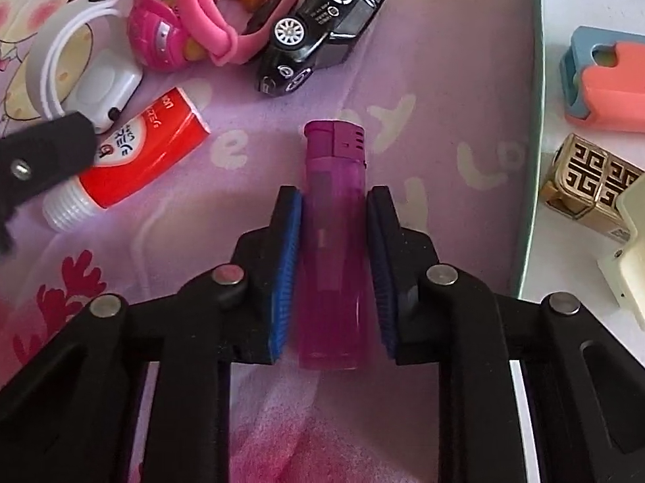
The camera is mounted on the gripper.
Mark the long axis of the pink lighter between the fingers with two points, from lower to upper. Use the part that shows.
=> (331, 369) and (336, 121)
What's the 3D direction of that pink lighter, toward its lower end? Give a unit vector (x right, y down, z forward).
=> x=-0.03, y=0.99, z=-0.13
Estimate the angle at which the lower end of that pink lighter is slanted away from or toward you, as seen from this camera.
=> Toward by 8°.
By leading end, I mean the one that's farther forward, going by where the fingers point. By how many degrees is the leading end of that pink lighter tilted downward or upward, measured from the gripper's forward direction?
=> Up by 47°.
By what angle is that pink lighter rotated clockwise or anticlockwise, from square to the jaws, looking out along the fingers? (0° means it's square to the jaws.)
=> Clockwise by 2°.
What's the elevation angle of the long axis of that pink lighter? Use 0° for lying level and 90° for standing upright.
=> 3°.
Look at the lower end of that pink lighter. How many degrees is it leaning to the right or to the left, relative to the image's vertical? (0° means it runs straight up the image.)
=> Left by 1°.
